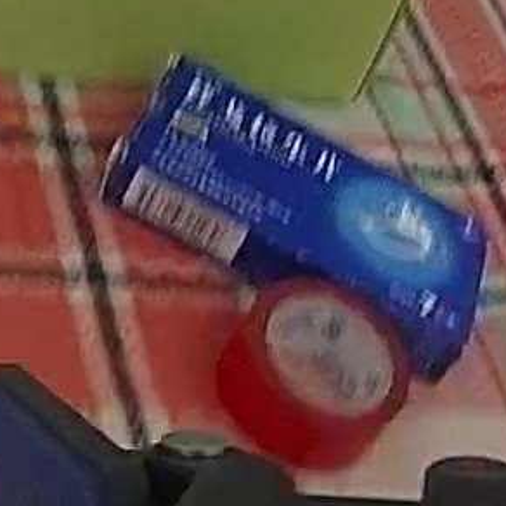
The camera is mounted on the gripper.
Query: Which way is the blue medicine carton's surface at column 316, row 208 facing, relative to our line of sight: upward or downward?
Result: Up.
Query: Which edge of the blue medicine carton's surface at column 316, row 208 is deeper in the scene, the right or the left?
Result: Right.
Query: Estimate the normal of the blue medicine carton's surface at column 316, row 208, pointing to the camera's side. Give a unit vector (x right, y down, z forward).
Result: [0.41, -0.64, -0.65]
